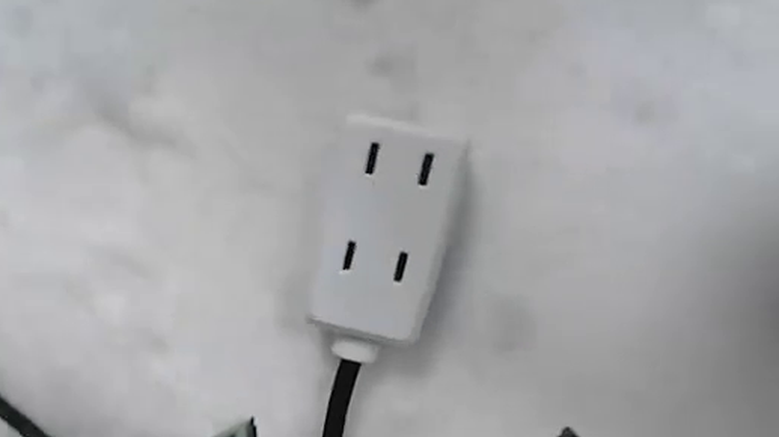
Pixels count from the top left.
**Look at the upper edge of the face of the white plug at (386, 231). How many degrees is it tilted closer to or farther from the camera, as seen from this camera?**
closer by 5 deg

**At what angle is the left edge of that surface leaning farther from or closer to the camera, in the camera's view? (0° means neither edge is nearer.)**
farther by 1 deg

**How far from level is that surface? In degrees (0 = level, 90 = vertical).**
4 deg

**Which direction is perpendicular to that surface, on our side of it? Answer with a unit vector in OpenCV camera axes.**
(-0.01, 0.06, -1.00)

